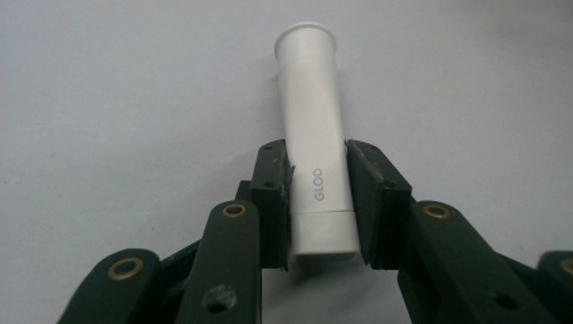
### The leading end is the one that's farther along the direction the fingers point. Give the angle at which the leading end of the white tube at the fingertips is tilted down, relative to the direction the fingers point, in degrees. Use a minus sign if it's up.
-53

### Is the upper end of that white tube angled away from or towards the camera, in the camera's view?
Away

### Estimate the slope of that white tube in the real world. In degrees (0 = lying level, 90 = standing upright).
9°

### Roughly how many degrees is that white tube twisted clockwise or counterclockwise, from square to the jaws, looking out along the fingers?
Counterclockwise by 5°

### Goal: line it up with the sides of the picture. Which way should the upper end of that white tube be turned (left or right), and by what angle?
Turn it right by 6°

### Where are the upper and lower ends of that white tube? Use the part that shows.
(301,23) and (328,257)

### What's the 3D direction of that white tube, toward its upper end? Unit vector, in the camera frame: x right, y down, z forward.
x=-0.07, y=-0.94, z=0.34

